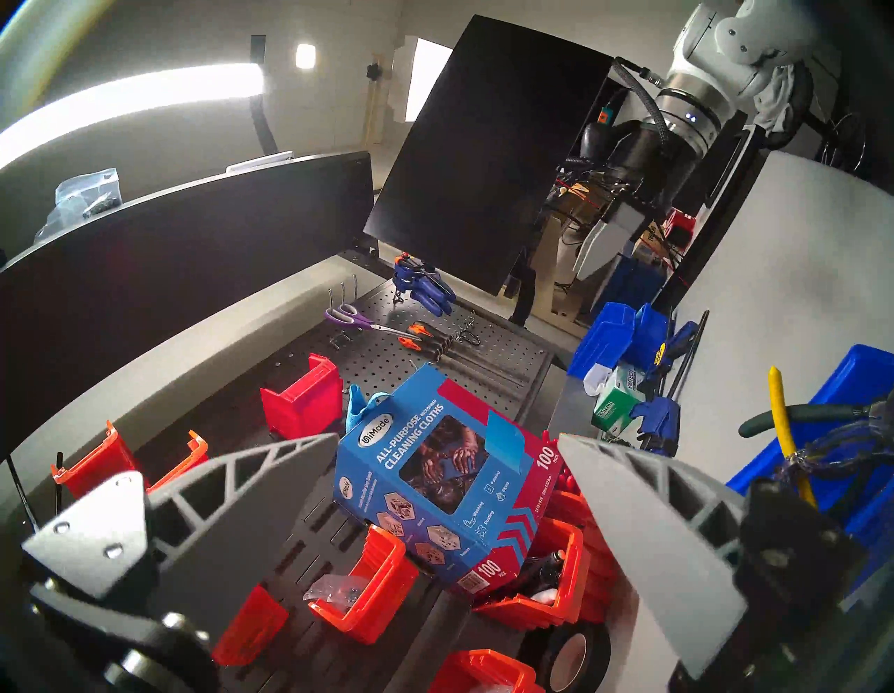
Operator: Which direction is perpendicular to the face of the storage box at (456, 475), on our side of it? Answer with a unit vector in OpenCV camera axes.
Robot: x=0.28, y=-0.71, z=-0.65
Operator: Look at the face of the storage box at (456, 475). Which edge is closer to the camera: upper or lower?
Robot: The lower edge
